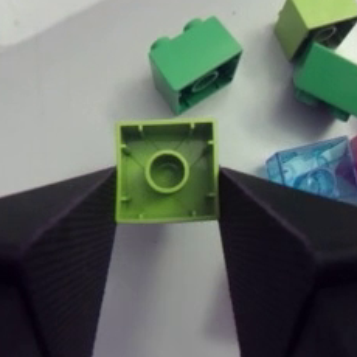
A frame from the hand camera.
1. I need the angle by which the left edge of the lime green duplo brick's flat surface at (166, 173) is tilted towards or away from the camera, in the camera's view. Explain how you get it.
Normal (right, down, forward): (0.06, 0.00, -1.00)
Result: Towards the camera by 1 degree.
